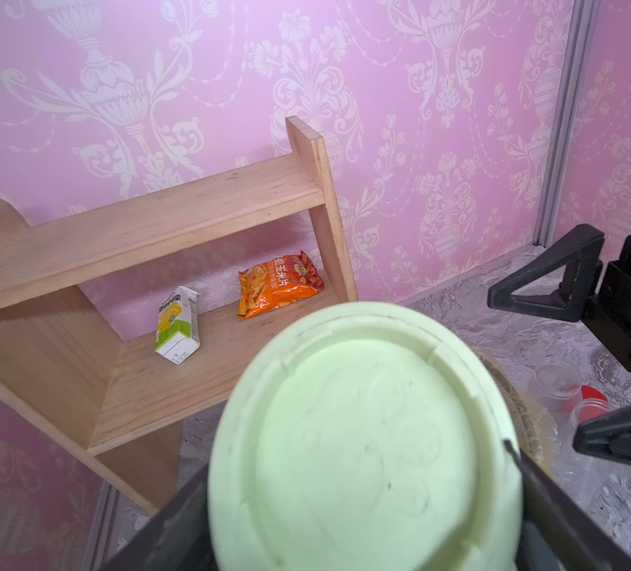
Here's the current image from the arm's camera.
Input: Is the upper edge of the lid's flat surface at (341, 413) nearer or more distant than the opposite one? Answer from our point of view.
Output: more distant
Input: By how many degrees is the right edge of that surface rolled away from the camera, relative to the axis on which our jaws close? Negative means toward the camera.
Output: 2
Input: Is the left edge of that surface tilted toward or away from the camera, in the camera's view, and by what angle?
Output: away by 3 degrees
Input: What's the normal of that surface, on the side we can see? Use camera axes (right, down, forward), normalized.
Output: (-0.12, -0.53, -0.84)
